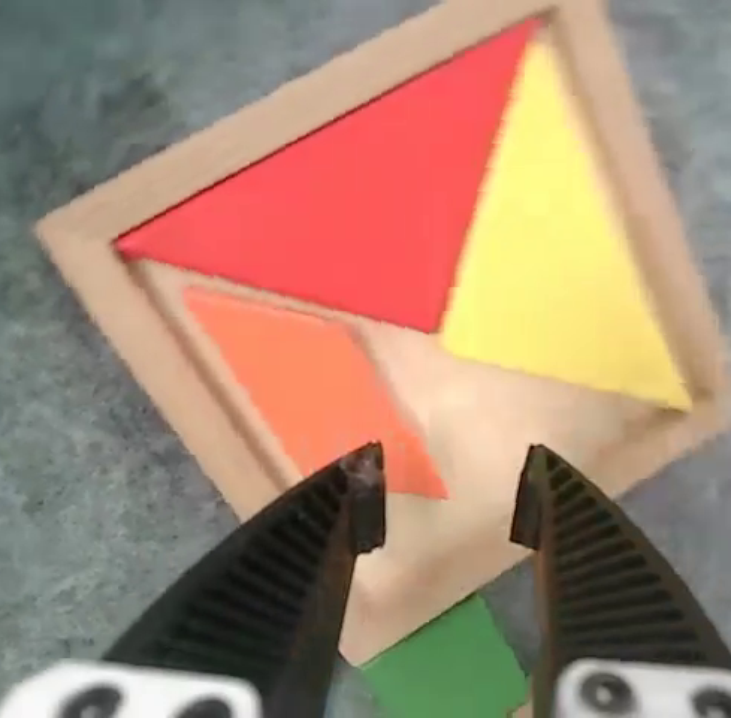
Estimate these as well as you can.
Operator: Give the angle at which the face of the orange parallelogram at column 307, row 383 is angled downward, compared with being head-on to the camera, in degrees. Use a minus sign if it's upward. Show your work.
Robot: Normal (right, down, forward): (0.15, 0.22, -0.96)
Result: 15
